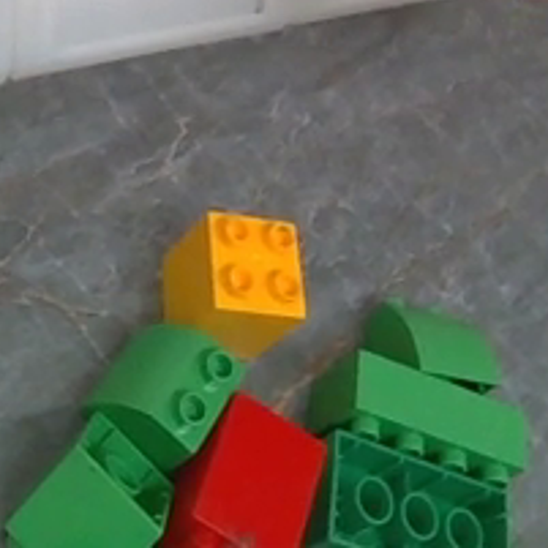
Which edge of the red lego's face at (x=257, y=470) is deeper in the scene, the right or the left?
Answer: The right edge
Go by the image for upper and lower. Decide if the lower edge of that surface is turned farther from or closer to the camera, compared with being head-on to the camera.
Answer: Closer
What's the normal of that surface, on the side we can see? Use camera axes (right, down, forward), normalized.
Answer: (0.46, -0.40, -0.80)
